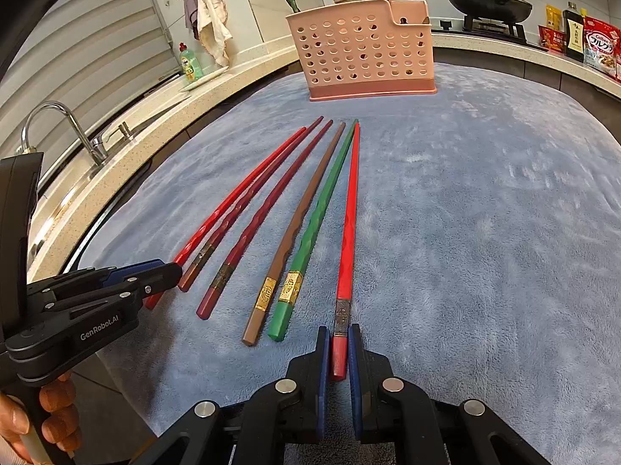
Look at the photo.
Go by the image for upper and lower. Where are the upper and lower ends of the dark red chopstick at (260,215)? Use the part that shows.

(332,120) and (200,318)

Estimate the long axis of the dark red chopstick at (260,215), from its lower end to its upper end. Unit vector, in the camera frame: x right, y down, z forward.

[0.37, -0.74, 0.57]

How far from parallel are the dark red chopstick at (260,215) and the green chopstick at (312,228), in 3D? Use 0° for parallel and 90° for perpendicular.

6°.

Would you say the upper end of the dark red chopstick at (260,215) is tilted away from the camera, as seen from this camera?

Yes.

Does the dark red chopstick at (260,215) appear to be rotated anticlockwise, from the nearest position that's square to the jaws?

No.

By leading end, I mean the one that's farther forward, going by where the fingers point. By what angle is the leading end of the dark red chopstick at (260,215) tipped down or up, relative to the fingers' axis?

44° up.

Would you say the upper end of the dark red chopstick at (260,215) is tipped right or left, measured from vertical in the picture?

Right.

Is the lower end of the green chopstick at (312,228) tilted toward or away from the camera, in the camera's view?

Toward.

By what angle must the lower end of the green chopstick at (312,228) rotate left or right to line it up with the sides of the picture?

Turn it 21° right.

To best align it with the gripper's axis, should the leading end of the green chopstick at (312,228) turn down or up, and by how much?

Turn it 42° down.

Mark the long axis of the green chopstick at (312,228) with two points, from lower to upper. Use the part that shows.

(273,339) and (357,119)

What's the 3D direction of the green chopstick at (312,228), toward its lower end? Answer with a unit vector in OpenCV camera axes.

[-0.28, 0.73, -0.63]

